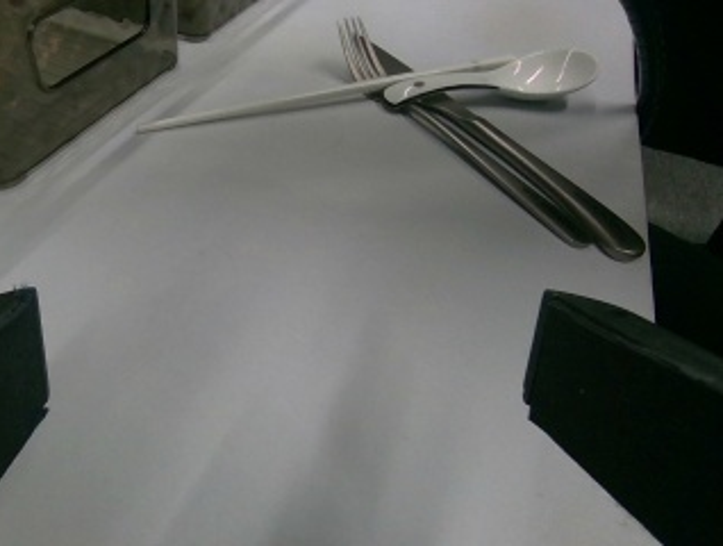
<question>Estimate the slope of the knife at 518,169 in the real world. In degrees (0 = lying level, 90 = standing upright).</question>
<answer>1 degree.</answer>
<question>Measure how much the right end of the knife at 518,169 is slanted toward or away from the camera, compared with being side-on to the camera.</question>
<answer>25 degrees toward.</answer>
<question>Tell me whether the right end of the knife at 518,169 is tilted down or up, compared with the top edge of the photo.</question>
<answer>Down.</answer>
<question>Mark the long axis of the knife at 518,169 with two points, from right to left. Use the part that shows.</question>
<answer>634,259 and 415,89</answer>
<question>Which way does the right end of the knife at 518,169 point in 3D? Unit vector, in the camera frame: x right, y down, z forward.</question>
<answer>[0.56, 0.70, -0.44]</answer>
